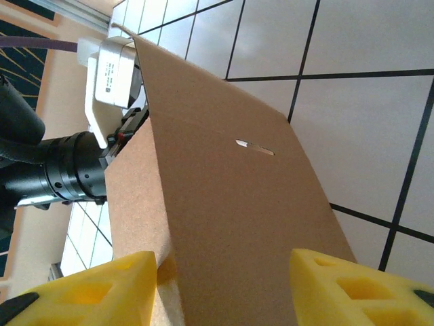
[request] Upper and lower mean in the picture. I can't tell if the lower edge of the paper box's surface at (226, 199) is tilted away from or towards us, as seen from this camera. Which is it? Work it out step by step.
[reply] Normal (right, down, forward): [0.62, -0.54, -0.57]
Result: Towards us.
